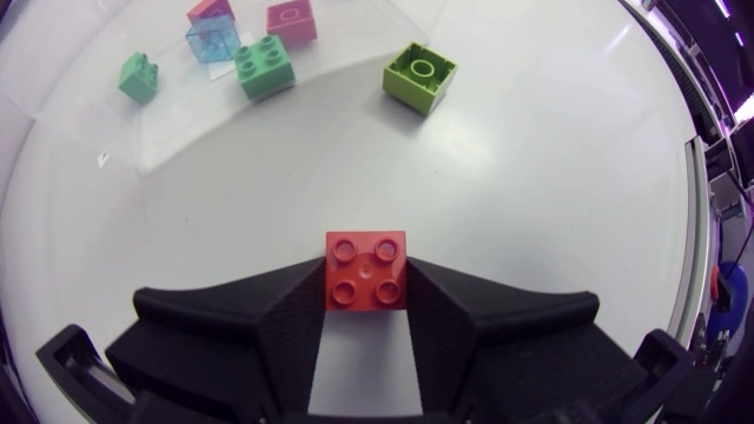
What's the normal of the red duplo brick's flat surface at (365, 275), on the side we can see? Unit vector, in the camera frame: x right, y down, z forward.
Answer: (0.05, -0.18, -0.98)
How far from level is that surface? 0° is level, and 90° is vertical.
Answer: 3 degrees.
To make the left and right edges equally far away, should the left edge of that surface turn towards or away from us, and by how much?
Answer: Turn it 1 degree away from us.
